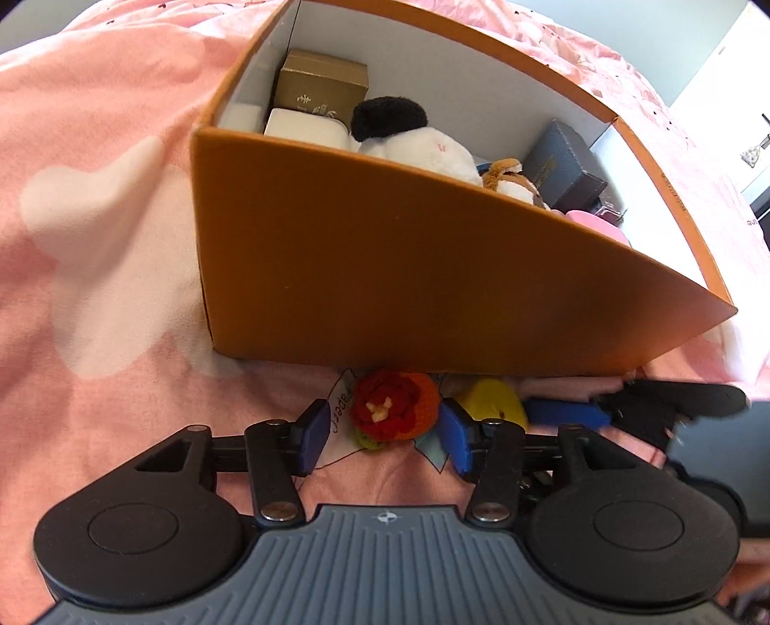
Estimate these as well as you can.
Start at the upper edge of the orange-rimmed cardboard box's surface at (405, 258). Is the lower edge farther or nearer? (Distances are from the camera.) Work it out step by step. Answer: Normal (right, down, forward): x=0.07, y=0.88, z=-0.48
Result: farther
